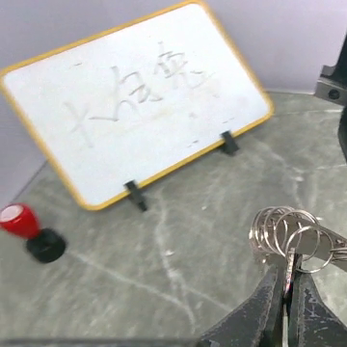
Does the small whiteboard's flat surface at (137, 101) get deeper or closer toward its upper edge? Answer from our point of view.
Deeper
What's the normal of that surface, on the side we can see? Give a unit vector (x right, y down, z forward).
x=-0.02, y=-0.30, z=-0.95
